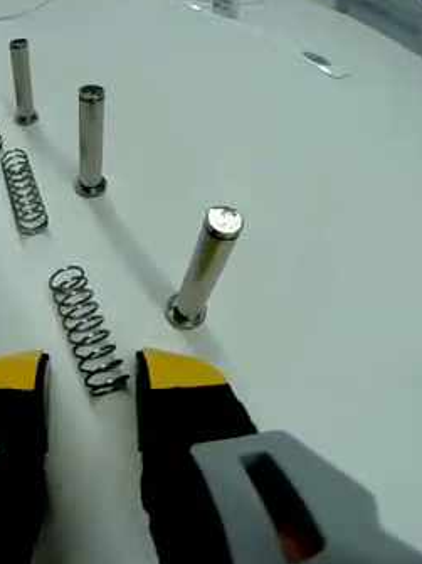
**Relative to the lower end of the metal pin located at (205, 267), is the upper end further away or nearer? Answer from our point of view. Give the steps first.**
Ends: upper (228, 207); lower (179, 327)
Axis, lower to upper (right, down, forward): (0.24, -0.53, -0.81)
Result: nearer

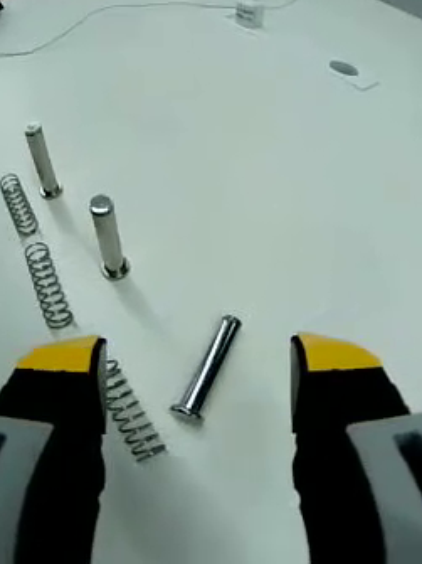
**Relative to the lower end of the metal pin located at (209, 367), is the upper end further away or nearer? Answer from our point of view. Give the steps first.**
Ends: upper (234, 316); lower (184, 416)
Axis, lower to upper (right, down, forward): (0.40, -0.75, 0.53)
Result: further away

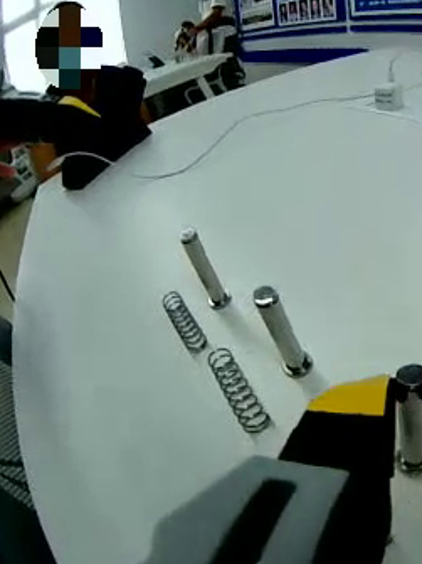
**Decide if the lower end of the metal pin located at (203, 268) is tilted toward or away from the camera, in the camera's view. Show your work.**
Ends: lower (223, 306); upper (185, 229)
Axis, upper to lower (right, down, forward): (0.38, 0.70, 0.60)
Result: away from the camera

